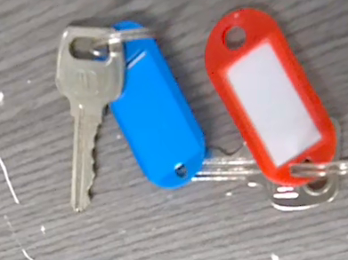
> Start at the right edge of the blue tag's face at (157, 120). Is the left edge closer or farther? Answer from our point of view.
farther
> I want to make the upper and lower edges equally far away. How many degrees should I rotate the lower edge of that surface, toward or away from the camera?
turn it 1 deg toward the camera
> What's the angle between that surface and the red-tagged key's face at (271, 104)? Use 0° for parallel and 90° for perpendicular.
1 deg
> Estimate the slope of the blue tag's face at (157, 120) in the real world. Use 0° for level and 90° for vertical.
1 deg
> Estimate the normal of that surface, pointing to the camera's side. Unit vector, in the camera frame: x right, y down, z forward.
x=-0.31, y=0.03, z=-0.95
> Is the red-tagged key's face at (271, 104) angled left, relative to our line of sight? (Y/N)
Y
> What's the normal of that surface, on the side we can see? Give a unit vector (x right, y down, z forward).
x=-0.30, y=0.01, z=-0.95
